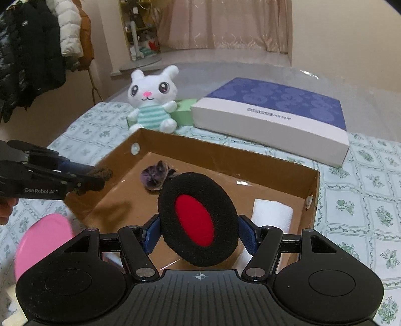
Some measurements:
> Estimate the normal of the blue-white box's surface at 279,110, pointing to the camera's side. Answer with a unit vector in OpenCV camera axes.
(-0.11, -0.75, -0.65)
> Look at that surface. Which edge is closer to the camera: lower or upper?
Lower.
